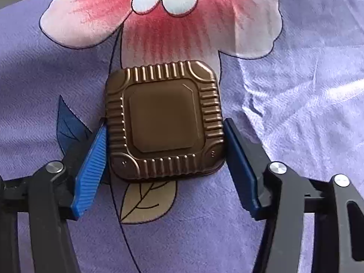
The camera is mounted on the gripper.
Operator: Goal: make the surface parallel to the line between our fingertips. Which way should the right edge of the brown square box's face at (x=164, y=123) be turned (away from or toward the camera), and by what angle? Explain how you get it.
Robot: Normal (right, down, forward): (0.01, 0.02, -1.00)
Line between the fingertips: (1.00, -0.01, 0.08)
Result: Turn it away from the camera by 4 deg
